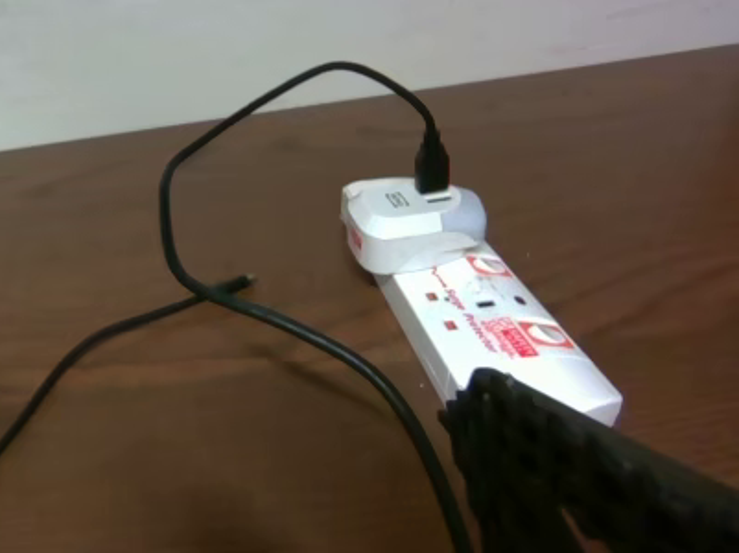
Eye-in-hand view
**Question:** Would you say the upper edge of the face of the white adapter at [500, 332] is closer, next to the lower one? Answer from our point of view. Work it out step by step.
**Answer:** Normal (right, down, forward): x=0.02, y=-0.74, z=-0.68
Result: no

